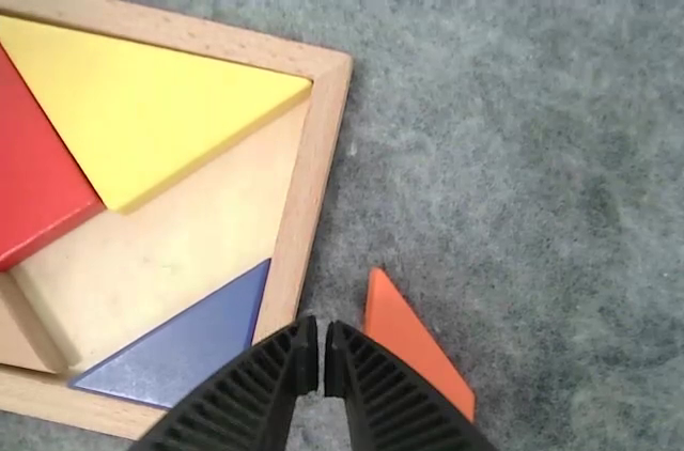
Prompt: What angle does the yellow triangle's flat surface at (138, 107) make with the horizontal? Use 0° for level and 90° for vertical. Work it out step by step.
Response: Normal (right, down, forward): [0.03, -0.07, -1.00]
Up: [0.02, -0.09, -1.00]
Result: 1°.

